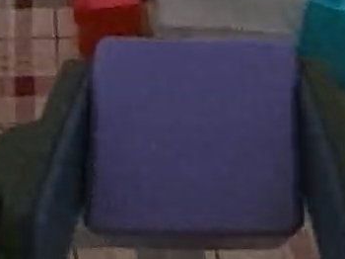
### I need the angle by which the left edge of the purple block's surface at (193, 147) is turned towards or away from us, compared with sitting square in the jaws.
away by 1 deg

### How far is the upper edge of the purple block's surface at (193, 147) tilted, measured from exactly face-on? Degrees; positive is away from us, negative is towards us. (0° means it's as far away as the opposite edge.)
13

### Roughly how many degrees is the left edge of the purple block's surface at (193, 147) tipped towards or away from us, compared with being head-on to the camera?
0 deg

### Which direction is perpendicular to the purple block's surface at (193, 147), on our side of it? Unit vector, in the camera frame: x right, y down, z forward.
x=-0.03, y=-0.26, z=-0.97

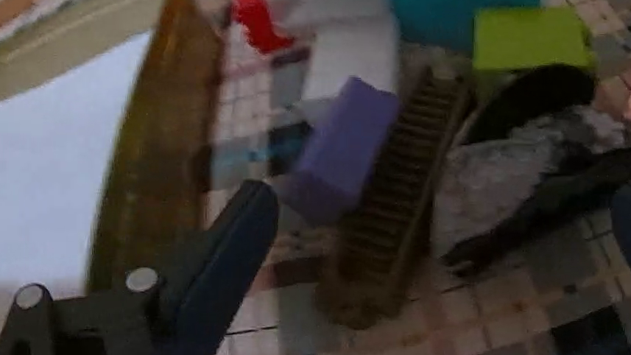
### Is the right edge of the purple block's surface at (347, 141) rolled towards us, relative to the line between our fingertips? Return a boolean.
false

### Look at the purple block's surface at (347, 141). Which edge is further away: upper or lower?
upper

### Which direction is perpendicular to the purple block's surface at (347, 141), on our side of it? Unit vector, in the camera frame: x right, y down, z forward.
x=0.23, y=-0.27, z=-0.94

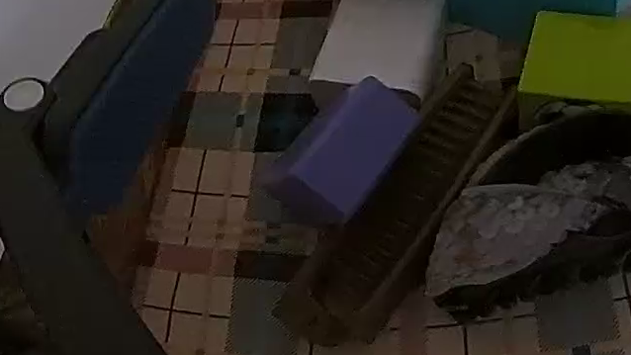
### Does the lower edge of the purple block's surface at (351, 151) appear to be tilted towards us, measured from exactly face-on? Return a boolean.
true

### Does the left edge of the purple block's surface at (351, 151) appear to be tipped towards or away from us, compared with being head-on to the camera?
towards

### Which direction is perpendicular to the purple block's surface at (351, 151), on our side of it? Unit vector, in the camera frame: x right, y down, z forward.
x=0.26, y=-0.09, z=-0.96

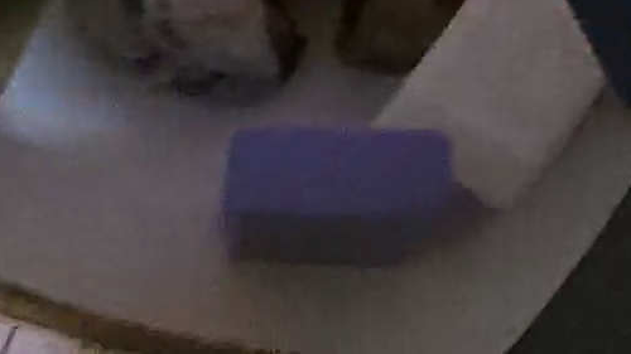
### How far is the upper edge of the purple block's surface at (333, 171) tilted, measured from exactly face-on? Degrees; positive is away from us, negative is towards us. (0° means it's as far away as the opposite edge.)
16

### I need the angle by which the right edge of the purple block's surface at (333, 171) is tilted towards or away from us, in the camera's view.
away by 1 deg

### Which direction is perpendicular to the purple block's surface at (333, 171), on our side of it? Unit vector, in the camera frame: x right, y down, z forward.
x=0.01, y=-0.28, z=-0.96

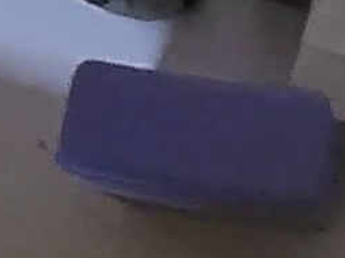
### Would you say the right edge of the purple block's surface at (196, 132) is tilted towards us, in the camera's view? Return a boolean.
true

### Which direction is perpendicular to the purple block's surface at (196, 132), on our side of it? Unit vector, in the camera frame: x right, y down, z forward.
x=-0.25, y=-0.19, z=-0.95

